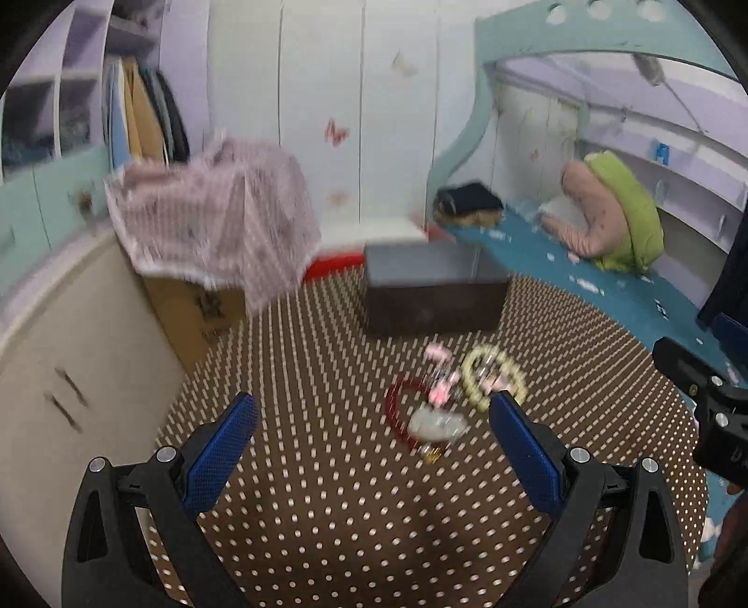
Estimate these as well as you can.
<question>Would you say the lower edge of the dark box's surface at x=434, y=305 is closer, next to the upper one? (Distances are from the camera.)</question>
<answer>no</answer>
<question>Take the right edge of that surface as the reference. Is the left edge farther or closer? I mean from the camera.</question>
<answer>closer</answer>
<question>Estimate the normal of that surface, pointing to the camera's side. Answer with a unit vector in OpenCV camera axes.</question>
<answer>x=0.08, y=0.57, z=-0.82</answer>
